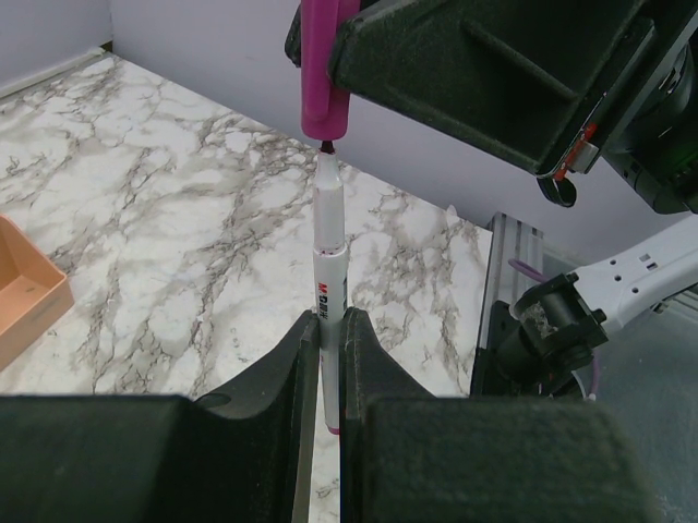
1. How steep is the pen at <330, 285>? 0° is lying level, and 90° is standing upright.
70°.
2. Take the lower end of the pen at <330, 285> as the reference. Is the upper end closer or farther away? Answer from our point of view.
Closer.
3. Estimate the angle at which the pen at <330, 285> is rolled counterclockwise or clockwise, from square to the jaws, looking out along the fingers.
2° clockwise.
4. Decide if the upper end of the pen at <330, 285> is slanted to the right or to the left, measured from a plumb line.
To the left.
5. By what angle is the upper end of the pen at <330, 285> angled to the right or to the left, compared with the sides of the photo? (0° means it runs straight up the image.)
0°.
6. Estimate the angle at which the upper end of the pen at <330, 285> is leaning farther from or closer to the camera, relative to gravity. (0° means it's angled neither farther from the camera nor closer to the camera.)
7° farther from the camera.
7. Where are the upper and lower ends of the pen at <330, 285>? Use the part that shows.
<330, 141> and <330, 434>
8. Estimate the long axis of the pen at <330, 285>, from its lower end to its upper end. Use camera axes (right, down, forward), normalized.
x=0.02, y=-0.82, z=-0.58
